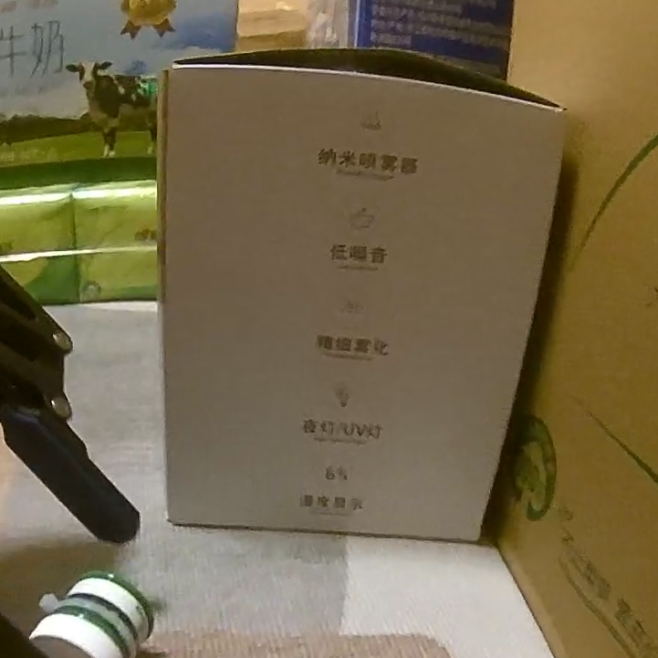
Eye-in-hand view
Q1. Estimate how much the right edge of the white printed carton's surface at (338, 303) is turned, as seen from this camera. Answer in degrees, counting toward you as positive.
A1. -4

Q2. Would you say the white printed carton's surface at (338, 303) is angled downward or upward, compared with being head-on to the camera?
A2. down

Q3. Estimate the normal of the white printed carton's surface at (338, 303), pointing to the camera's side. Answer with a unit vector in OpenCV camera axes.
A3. [0.05, 0.30, -0.95]

